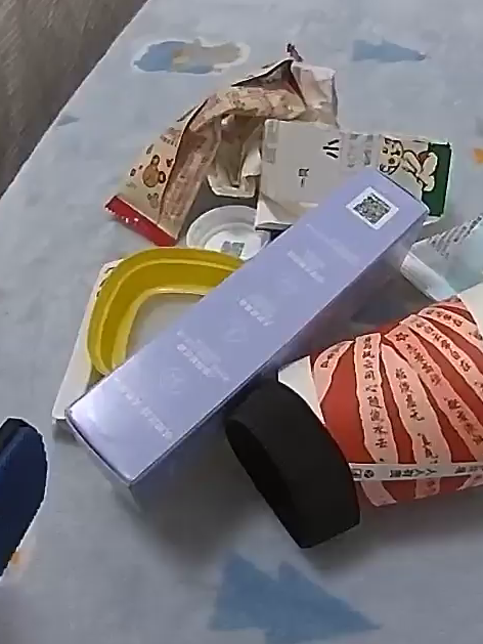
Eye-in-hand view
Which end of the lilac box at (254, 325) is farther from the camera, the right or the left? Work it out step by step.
Ends: right (417, 196); left (90, 451)
Axis, left to right (right, down, forward): x=0.74, y=-0.57, z=0.37
Result: Right
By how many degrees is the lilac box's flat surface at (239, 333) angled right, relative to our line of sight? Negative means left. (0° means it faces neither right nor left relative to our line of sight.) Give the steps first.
Normal (right, down, forward): x=0.05, y=-0.48, z=-0.88
Result: 3
